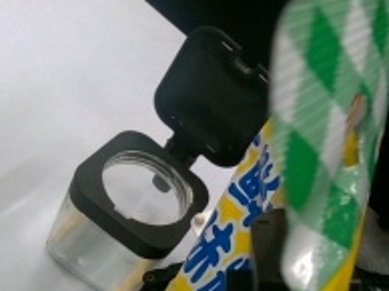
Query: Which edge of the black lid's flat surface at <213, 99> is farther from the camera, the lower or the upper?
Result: Lower
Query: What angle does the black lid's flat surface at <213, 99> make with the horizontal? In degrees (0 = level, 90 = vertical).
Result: 81 degrees
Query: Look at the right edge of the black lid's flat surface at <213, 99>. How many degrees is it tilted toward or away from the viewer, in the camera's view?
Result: Toward by 21 degrees
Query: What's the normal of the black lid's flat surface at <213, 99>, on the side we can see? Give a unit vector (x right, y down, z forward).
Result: [-0.37, 0.36, -0.85]
